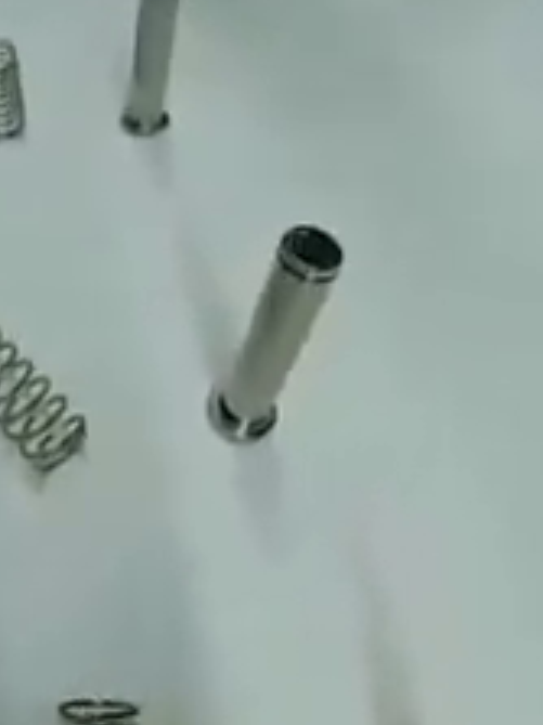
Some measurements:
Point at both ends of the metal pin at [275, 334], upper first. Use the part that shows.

[318, 228] and [230, 439]

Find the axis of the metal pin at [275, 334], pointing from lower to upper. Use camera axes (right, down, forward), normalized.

[0.27, -0.58, -0.77]

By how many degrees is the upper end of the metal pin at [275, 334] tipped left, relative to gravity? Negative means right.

0

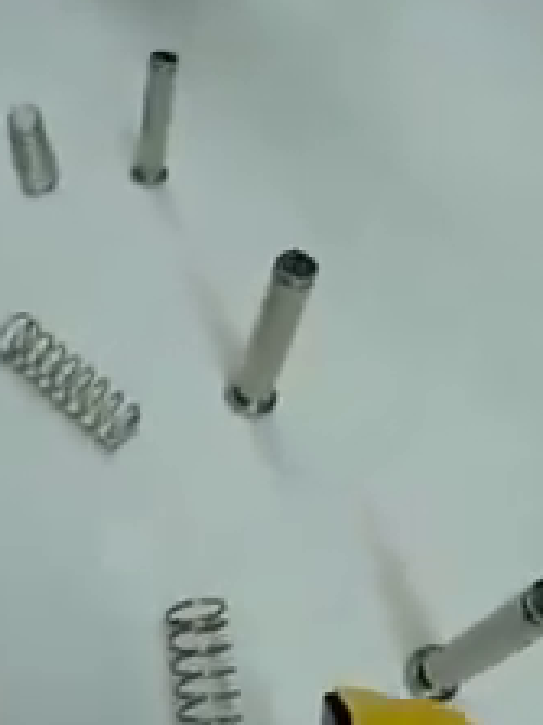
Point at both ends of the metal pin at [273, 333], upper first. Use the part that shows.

[300, 251] and [244, 414]

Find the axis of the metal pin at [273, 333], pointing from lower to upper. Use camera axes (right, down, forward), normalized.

[0.23, -0.64, -0.73]

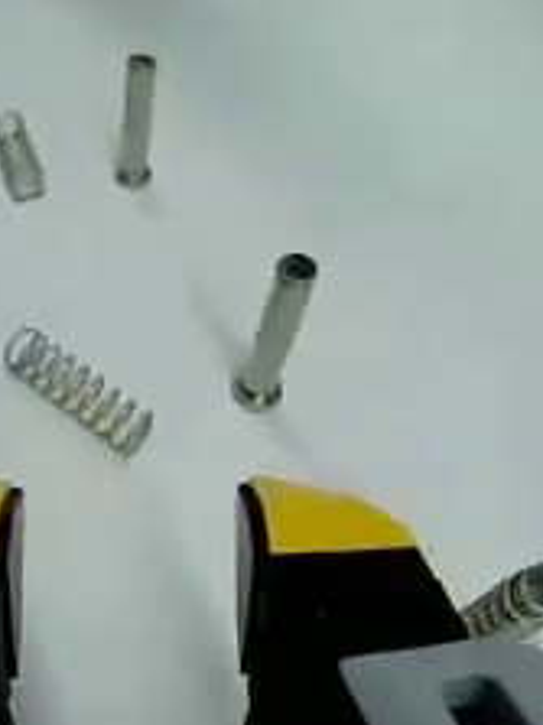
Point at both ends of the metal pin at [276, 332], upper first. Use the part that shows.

[302, 254] and [247, 408]

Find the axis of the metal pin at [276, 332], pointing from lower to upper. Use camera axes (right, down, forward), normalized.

[0.22, -0.60, -0.77]

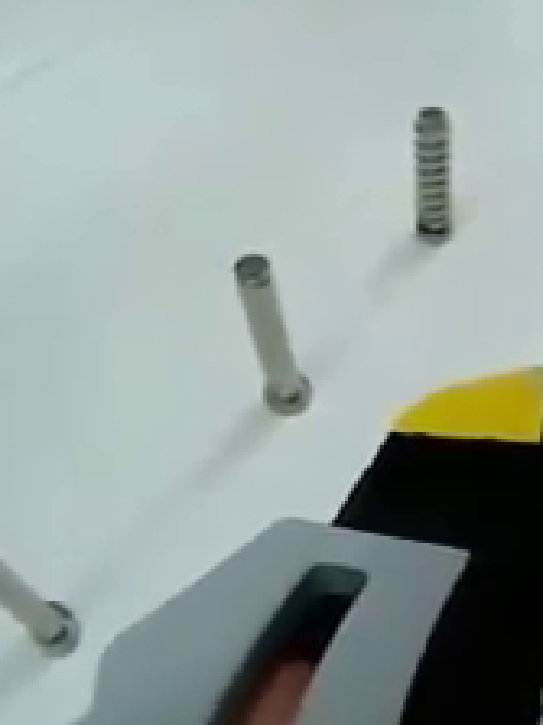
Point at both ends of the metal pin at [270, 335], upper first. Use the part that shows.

[249, 255] and [295, 414]

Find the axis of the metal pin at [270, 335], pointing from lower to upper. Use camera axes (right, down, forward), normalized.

[-0.18, -0.65, -0.74]

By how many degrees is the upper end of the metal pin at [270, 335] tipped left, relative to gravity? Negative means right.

-1

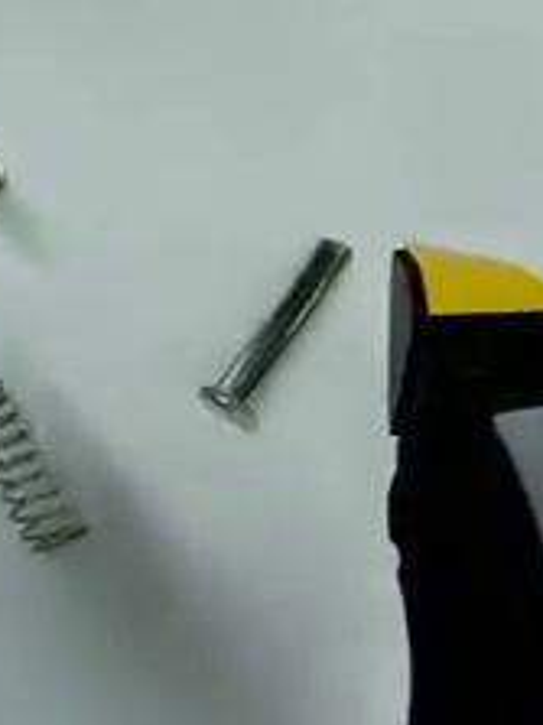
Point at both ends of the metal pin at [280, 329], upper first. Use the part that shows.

[340, 243] and [217, 411]

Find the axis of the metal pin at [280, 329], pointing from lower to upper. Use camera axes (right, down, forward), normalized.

[0.56, -0.81, 0.18]

